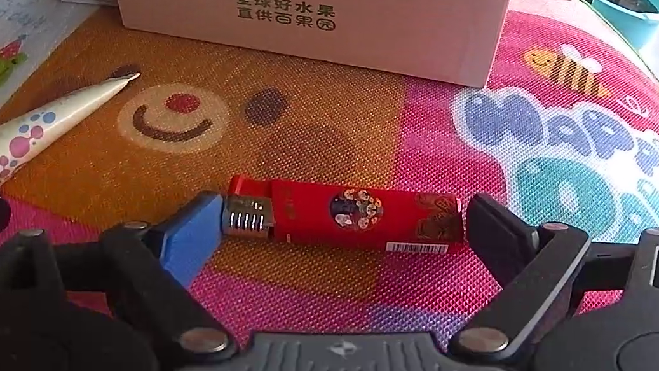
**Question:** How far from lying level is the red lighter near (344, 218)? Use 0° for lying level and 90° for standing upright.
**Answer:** 3°

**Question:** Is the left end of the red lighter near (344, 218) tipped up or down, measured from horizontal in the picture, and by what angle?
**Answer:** 6° up

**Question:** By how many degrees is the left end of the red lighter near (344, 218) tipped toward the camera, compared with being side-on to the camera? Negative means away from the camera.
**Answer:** 3

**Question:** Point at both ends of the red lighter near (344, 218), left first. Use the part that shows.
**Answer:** (225, 202) and (464, 228)

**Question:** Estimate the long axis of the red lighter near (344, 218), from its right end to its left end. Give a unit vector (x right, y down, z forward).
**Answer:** x=-0.99, y=-0.12, z=-0.01

